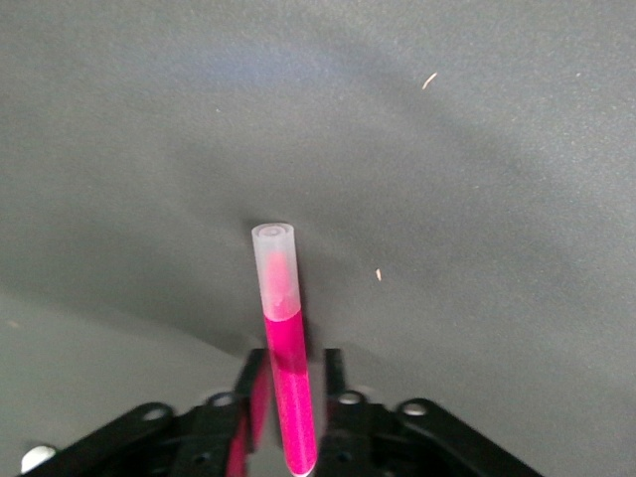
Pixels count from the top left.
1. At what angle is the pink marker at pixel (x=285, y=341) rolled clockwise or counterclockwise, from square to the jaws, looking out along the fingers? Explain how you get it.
Ends: lower (x=302, y=476); upper (x=271, y=223)
Axis, upper to lower (right, down, forward): (0.07, 0.94, 0.32)
Fingers: (0.01, -0.08, 1.00)
Result: 3° counterclockwise
